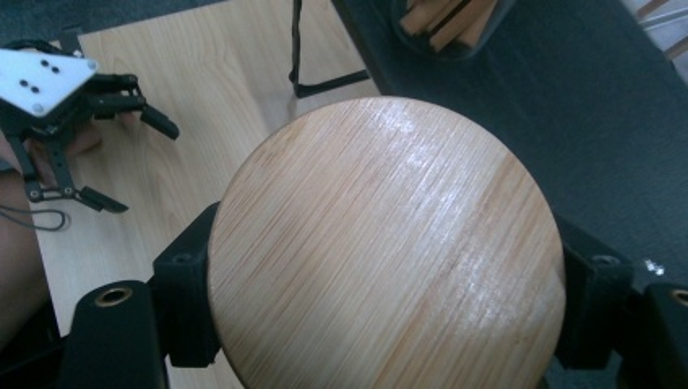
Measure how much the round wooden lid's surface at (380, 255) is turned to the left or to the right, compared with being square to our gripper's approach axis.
right by 4 deg

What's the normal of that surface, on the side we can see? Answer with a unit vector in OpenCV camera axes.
x=0.06, y=-0.27, z=-0.96

